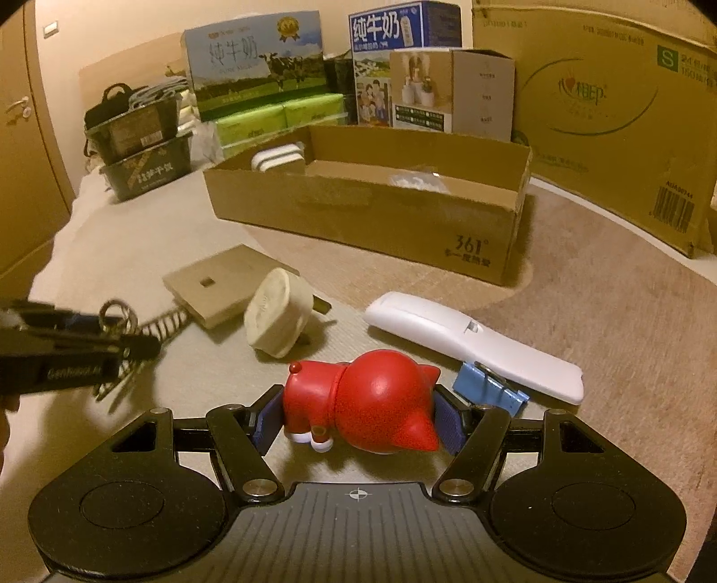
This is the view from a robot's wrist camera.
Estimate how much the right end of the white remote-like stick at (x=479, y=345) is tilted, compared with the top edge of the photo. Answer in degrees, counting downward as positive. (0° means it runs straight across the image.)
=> 23
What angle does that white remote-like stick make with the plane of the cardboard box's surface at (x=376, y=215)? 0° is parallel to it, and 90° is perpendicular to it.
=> 3°.
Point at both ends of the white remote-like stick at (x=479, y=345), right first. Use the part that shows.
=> (x=585, y=391) and (x=370, y=299)
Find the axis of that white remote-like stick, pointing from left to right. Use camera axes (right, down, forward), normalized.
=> x=0.85, y=0.35, z=-0.39
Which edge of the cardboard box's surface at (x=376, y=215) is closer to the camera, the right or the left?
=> The right edge.
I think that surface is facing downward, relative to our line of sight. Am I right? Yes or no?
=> Yes.
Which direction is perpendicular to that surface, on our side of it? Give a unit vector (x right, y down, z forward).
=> x=-0.48, y=0.59, z=-0.65
